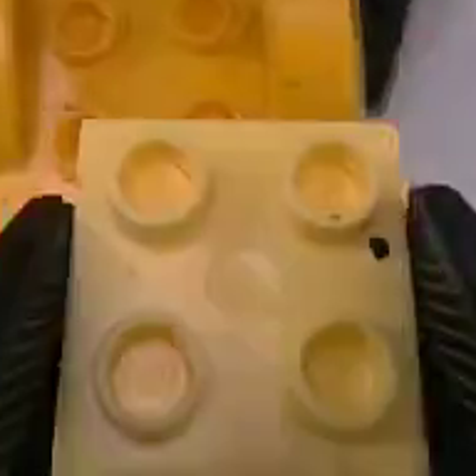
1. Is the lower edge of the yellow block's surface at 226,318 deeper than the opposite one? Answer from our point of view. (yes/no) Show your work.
Normal (right, down, forward): [0.05, -0.26, -0.96]
Result: no
